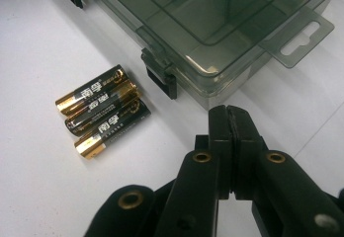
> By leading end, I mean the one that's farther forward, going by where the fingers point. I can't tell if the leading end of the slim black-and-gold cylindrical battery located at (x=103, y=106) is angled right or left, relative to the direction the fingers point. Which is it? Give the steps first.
Ends: right (x=134, y=85); left (x=69, y=130)
Axis, left to right (right, down, forward): (0.79, -0.61, 0.05)
Fingers: (0.16, -0.31, 0.94)
Result: Right.
